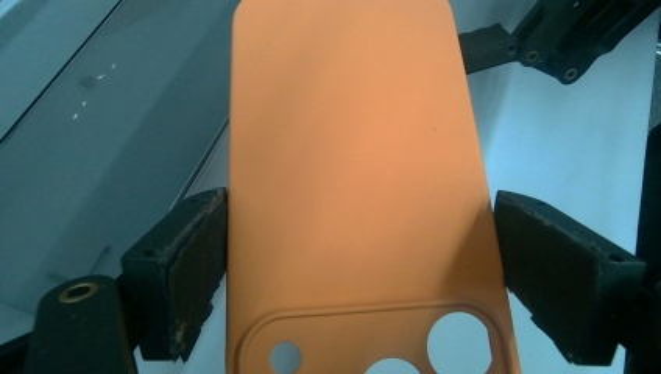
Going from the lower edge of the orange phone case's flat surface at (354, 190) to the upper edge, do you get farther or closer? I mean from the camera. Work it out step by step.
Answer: Normal (right, down, forward): x=-0.02, y=-0.28, z=-0.96
Result: Farther.
